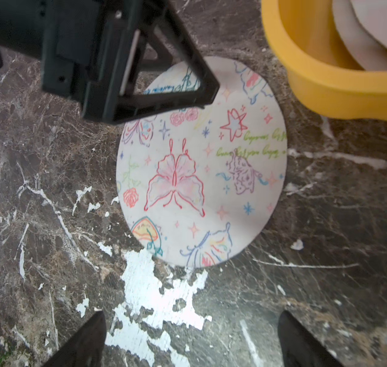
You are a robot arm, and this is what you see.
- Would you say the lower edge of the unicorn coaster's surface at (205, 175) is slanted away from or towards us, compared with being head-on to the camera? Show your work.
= Normal (right, down, forward): (-0.41, -0.12, -0.91)
Result: towards
